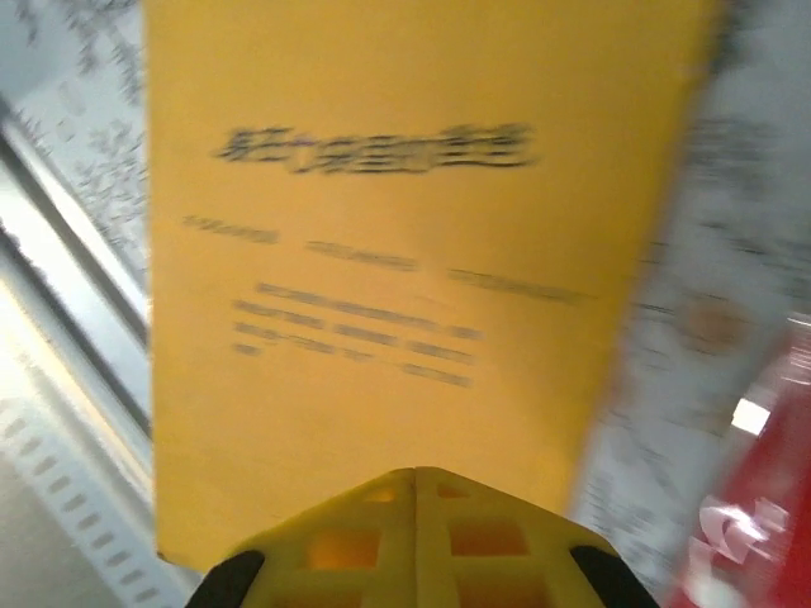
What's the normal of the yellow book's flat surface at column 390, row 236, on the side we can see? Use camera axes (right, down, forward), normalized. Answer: (-0.27, 0.27, -0.92)
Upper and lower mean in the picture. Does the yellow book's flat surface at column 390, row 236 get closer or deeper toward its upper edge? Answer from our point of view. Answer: Closer
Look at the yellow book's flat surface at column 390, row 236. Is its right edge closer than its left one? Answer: Yes
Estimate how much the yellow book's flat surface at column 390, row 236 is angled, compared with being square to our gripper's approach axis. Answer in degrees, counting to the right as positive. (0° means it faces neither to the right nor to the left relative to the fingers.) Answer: -16
